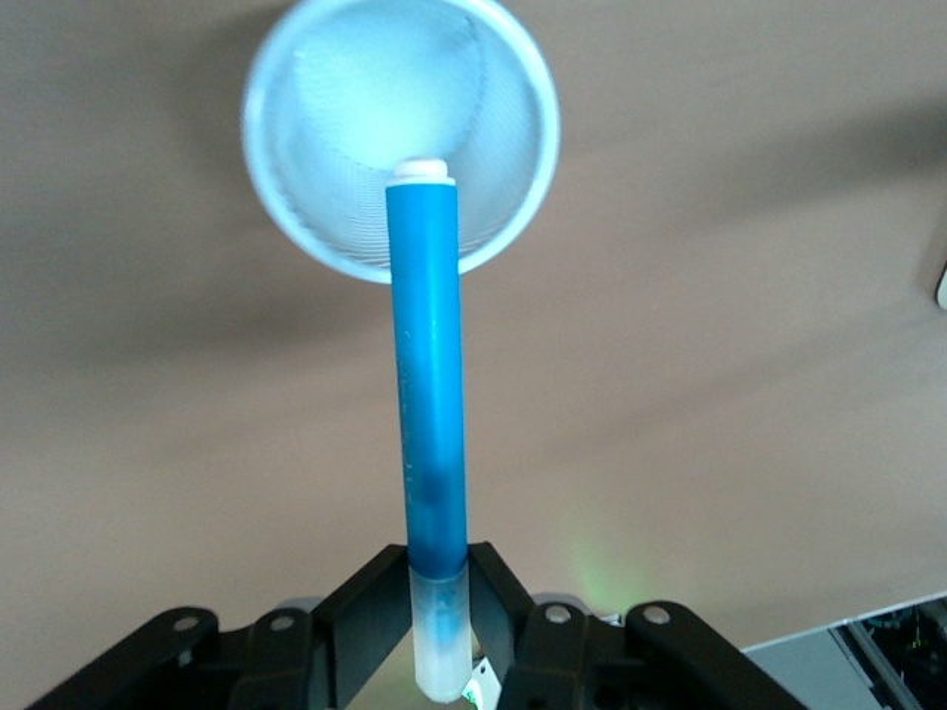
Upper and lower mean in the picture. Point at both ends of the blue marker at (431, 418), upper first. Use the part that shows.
(415, 159) and (449, 701)

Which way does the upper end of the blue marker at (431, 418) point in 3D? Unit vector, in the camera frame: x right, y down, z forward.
x=-0.04, y=-0.97, z=-0.24

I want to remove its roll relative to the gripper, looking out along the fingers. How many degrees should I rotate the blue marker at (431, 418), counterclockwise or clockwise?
turn it 2 degrees CW

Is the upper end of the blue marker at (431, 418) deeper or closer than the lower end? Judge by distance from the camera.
closer

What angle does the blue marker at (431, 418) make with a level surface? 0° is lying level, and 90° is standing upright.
24 degrees

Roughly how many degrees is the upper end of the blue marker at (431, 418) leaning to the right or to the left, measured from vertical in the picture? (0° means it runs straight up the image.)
4 degrees left

